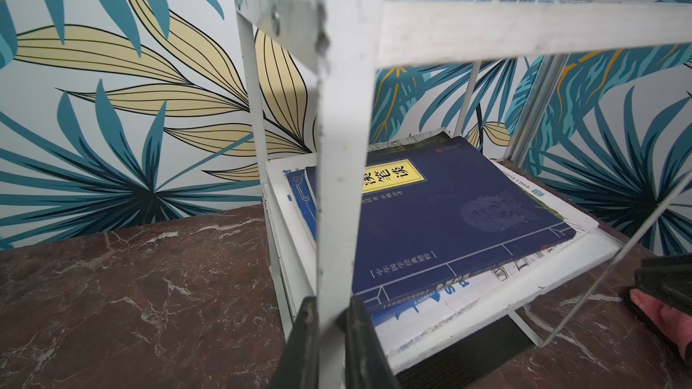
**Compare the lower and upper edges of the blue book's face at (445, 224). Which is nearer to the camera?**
The lower edge

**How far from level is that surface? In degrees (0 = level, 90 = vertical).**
5 deg

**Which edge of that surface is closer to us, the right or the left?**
The left edge

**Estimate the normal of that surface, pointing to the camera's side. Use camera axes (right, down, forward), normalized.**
x=0.08, y=-0.72, z=-0.69

